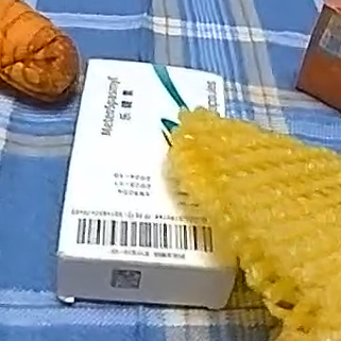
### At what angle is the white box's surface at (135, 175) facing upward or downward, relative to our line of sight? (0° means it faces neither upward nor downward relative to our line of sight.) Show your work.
Normal (right, down, forward): (0.14, -0.71, -0.69)
Result: 45 deg up.

